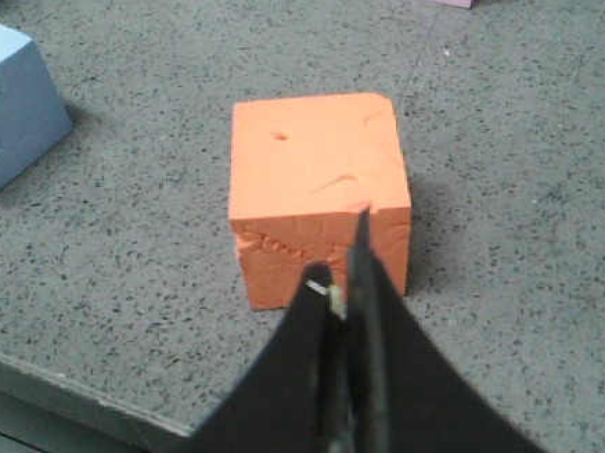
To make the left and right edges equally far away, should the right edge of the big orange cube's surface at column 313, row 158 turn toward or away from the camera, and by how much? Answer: Turn it away from the camera by 3 deg.
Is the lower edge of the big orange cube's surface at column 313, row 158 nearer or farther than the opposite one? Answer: Nearer.
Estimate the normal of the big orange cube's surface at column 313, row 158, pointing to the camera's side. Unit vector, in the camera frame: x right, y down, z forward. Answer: [-0.05, -0.60, -0.80]
